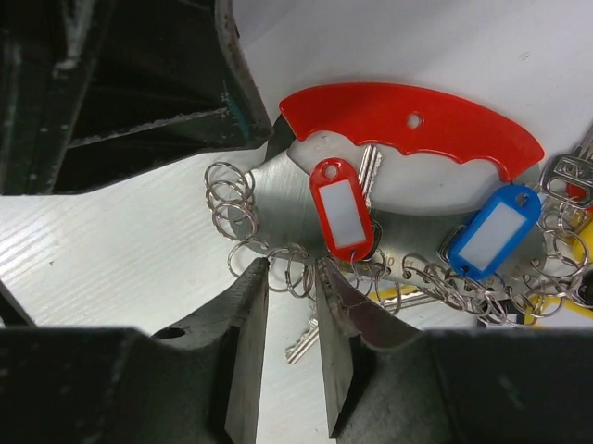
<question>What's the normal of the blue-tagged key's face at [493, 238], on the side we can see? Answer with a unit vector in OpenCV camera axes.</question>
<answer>[-0.11, 0.19, -0.98]</answer>
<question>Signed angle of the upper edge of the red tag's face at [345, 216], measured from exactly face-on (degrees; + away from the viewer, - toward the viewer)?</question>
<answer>-7</answer>
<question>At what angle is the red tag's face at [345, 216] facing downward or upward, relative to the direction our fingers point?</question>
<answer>43 deg up</answer>
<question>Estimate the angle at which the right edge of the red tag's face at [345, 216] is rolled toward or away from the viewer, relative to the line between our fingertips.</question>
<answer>5 deg toward</answer>
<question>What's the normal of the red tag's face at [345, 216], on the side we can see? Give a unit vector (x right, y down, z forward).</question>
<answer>[-0.09, 0.13, -0.99]</answer>
